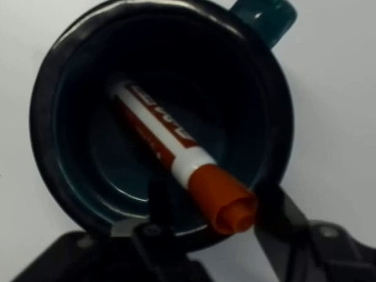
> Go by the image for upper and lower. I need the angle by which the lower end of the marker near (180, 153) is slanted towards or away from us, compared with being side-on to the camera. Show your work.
Ends: lower (249, 228); upper (112, 79)
Axis, upper to lower (right, down, forward): [0.50, 0.51, -0.70]
Result: Towards by 47°
